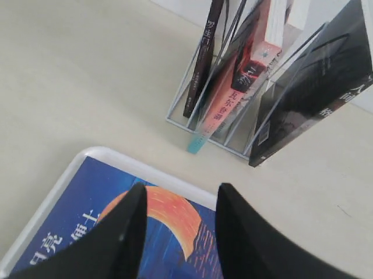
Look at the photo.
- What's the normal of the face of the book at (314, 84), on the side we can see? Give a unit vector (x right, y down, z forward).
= [-0.89, -0.44, -0.12]
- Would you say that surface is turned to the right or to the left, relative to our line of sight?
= Left.
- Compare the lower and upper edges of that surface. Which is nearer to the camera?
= Lower.
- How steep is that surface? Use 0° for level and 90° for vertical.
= 83 deg.
